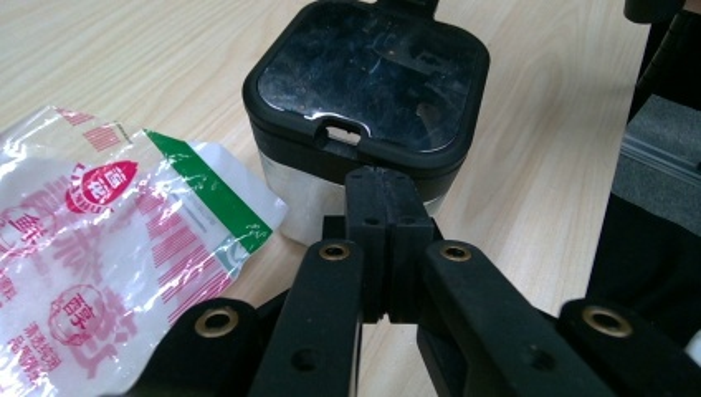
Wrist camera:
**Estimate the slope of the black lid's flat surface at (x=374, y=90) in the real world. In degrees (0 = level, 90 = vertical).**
2°

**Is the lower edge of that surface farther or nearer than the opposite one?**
Nearer

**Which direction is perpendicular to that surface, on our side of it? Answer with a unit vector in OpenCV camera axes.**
[0.06, -0.50, -0.86]

